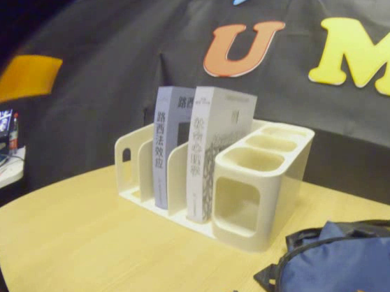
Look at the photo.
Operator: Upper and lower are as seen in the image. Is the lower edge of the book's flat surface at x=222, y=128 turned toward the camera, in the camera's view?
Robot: no
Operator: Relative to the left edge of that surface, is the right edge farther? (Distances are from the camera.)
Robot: yes
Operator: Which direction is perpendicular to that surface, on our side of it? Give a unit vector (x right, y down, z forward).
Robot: [0.80, 0.18, -0.57]
